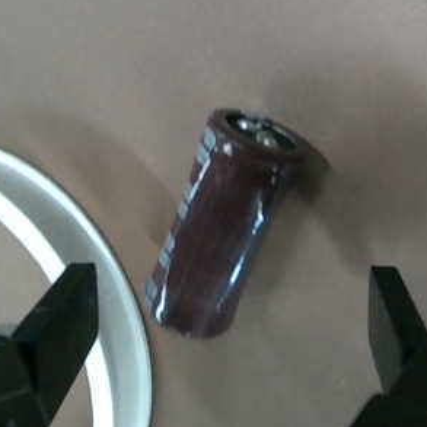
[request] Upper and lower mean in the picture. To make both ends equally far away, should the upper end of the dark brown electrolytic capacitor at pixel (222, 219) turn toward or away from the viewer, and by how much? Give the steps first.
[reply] Ends: upper (262, 116); lower (178, 332)
Axis, lower to upper (right, down, forward): (0.33, -0.85, -0.41)
Result: Turn it 26° away from the viewer
